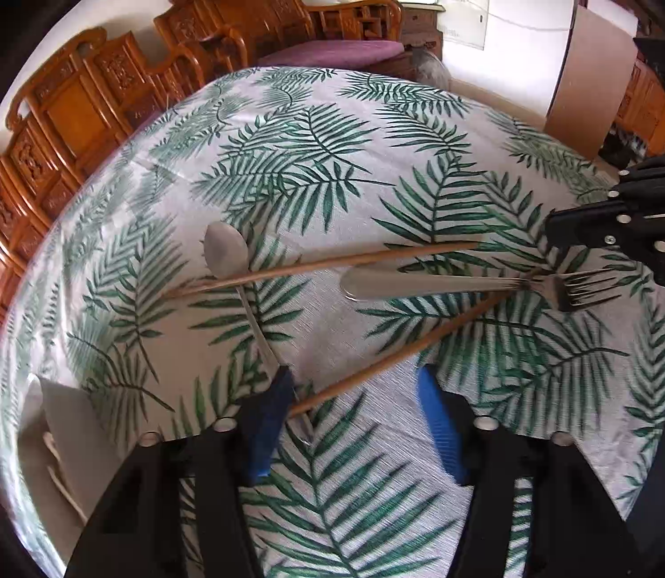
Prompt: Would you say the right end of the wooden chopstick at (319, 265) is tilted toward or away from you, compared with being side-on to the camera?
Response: toward

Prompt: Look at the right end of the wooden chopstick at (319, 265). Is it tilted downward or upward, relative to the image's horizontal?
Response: up

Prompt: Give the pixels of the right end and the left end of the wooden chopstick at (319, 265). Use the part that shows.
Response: (477, 244) and (164, 296)

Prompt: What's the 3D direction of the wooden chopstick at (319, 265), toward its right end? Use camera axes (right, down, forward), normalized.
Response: [0.98, -0.15, -0.09]

